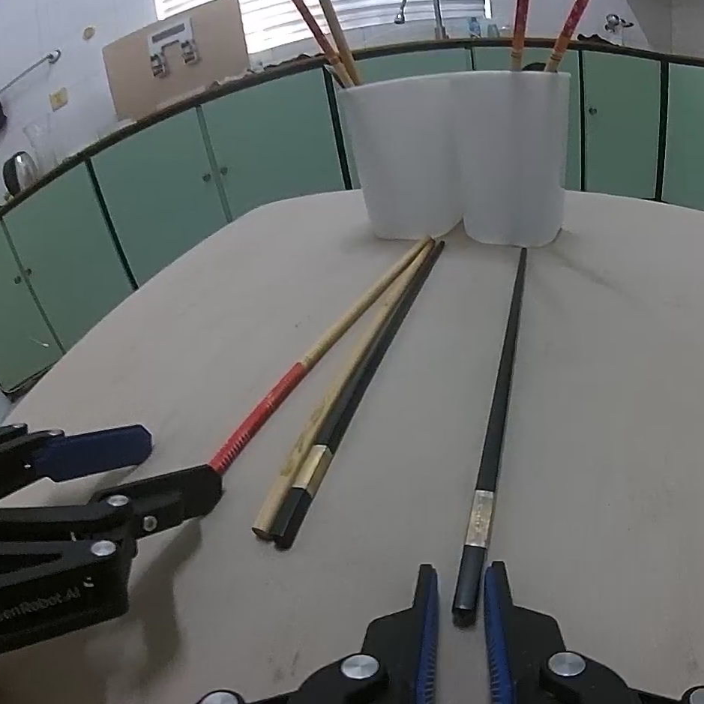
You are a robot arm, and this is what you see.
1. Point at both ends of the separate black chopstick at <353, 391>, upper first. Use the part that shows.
<443, 241> and <275, 547>
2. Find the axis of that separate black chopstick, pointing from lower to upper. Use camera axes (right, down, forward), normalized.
[0.35, -0.56, 0.75]
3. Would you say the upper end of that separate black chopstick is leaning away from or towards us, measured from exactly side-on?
away
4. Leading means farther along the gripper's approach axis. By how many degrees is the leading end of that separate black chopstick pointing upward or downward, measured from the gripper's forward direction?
up by 33°
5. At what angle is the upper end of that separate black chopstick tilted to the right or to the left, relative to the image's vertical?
right by 29°
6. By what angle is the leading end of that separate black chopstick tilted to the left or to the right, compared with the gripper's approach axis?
right by 13°
